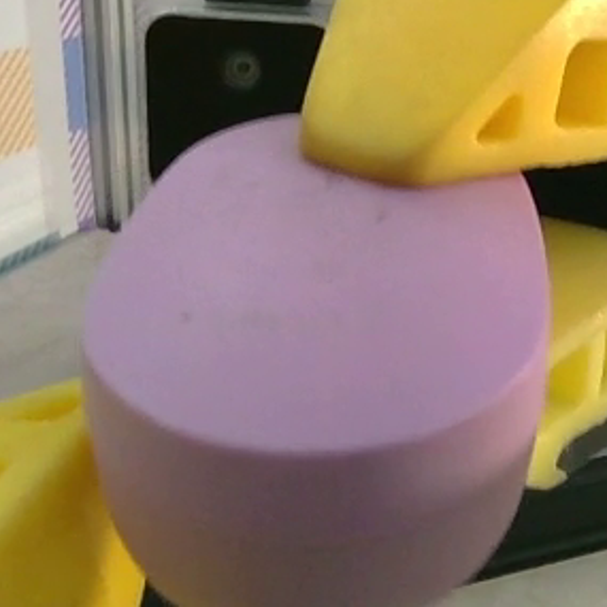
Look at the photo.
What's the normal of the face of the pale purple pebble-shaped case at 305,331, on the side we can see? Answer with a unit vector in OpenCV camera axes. (-0.06, -0.72, -0.70)
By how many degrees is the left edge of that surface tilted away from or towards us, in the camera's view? Away from us by 4 degrees
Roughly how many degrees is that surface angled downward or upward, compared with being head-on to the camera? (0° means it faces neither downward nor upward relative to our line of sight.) Upward by 44 degrees
